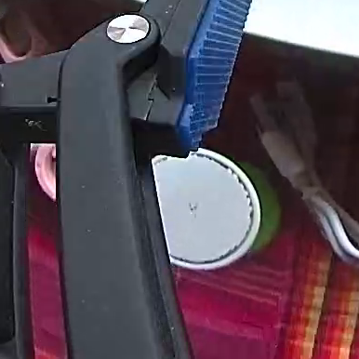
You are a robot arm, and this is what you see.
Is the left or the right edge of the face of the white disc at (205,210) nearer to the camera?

Right

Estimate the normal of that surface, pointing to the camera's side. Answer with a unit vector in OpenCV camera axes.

(-0.35, -0.02, -0.94)

